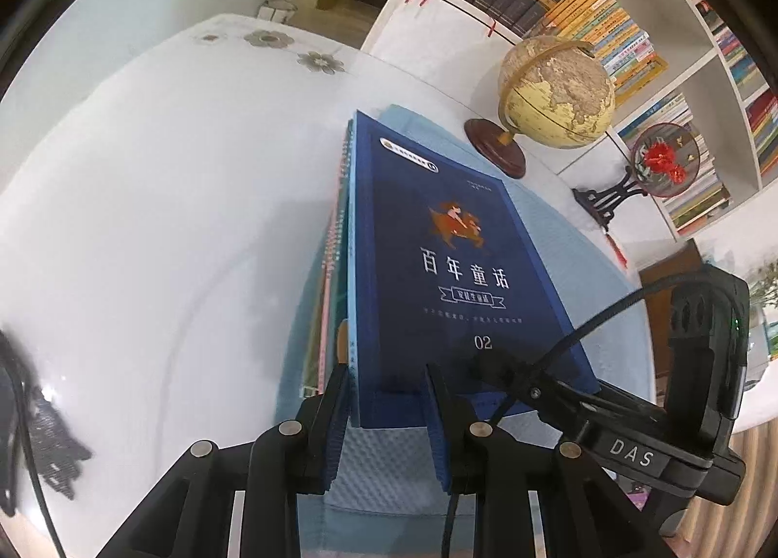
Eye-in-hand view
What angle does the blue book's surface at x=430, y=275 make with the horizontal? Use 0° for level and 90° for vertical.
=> 5°
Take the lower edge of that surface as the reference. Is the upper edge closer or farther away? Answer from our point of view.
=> farther away
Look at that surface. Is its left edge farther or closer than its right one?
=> closer
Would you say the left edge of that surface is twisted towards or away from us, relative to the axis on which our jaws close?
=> towards
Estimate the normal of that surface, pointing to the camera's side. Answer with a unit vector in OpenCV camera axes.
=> [0.44, -0.48, -0.76]
